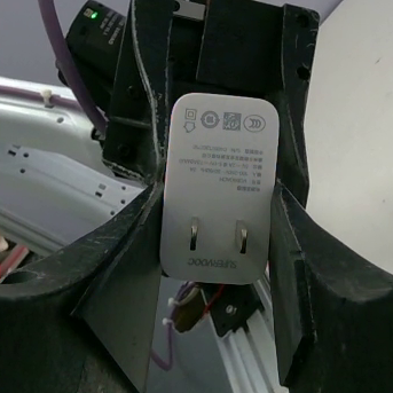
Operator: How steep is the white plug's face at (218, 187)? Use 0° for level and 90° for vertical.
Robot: 66°.
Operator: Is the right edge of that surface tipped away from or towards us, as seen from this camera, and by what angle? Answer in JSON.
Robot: {"direction": "away", "degrees": 3}
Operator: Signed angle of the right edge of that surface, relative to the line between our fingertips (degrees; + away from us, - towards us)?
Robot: 6
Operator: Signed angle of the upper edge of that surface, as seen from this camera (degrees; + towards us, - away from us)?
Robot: 4
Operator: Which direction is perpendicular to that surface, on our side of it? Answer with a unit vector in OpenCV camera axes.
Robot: (0.01, 0.09, -1.00)
